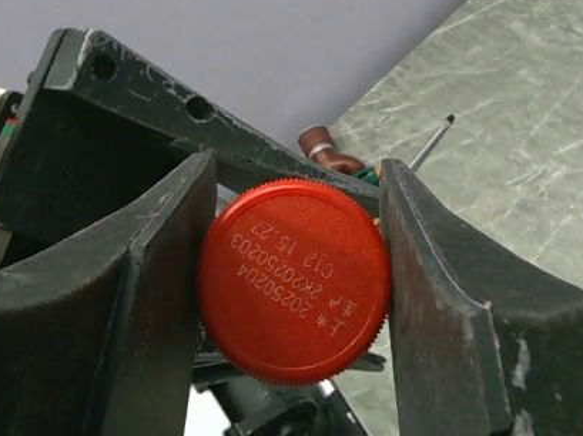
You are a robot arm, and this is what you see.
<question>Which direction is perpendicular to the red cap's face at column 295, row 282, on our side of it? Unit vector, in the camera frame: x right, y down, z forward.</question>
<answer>x=-0.04, y=0.01, z=-1.00</answer>
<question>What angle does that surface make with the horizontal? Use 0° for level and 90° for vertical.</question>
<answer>36 deg</answer>
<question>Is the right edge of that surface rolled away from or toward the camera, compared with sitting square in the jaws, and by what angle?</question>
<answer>Away by 1 deg</answer>
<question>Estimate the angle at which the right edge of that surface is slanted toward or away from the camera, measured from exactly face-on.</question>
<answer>Toward by 2 deg</answer>
